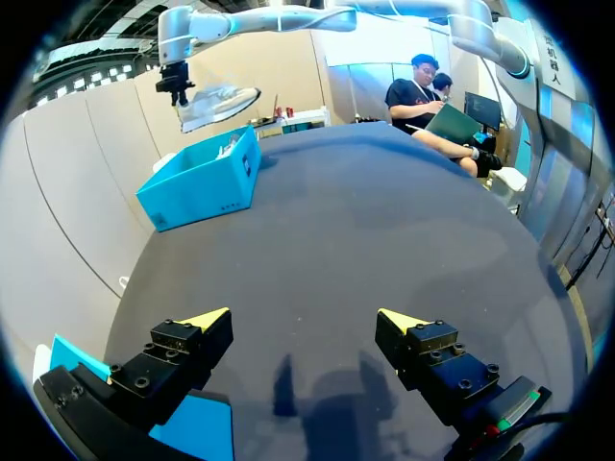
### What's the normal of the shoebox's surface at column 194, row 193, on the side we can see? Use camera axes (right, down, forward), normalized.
x=0.13, y=0.66, z=-0.74

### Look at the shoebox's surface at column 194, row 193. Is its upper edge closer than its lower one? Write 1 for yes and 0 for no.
1

